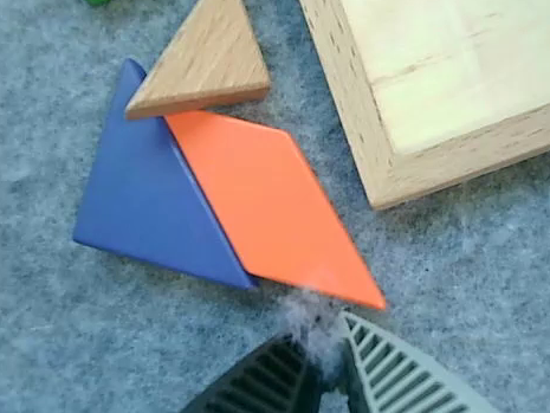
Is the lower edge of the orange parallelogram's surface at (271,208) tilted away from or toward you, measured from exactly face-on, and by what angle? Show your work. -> Normal (right, down, forward): (-0.25, -0.12, -0.96)
Result: toward me by 7°
